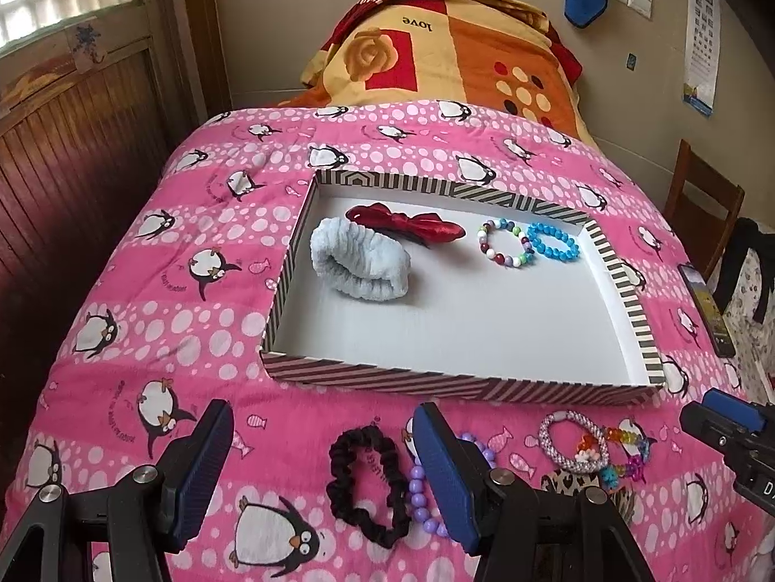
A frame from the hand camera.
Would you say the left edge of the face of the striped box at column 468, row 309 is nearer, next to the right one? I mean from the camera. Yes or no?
Yes.

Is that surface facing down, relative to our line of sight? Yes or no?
No.

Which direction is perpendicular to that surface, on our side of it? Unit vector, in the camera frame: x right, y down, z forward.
x=0.12, y=-0.64, z=-0.76

